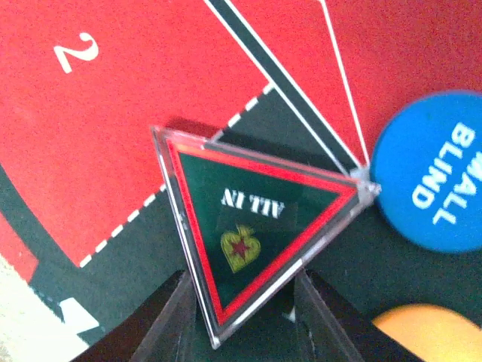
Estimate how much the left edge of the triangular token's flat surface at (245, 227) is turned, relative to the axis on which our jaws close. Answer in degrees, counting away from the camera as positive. 2
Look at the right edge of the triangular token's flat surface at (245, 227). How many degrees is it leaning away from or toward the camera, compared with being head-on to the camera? 1° toward the camera.
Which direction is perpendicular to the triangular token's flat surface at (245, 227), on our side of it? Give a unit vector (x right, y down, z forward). (-0.04, 0.04, -1.00)
